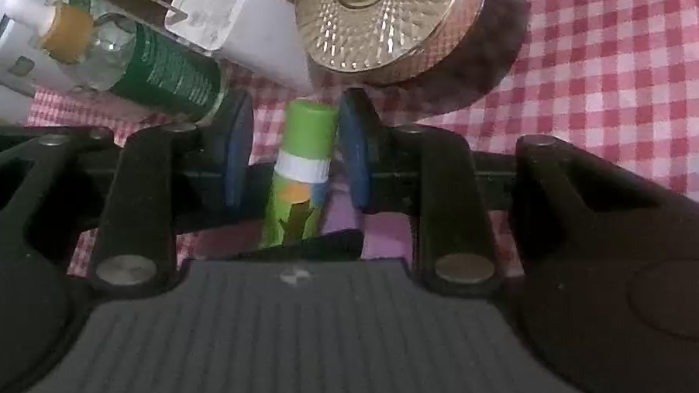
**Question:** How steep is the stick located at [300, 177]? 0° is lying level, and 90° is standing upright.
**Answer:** 4 degrees

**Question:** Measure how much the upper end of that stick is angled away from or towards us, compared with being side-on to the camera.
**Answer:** Towards by 3 degrees

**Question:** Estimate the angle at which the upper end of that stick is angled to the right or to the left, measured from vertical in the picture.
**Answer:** Right by 13 degrees

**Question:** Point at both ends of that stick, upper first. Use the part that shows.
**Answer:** [318, 100] and [282, 253]

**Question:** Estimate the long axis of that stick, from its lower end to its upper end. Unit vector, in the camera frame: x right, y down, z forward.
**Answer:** x=0.22, y=-0.97, z=-0.06

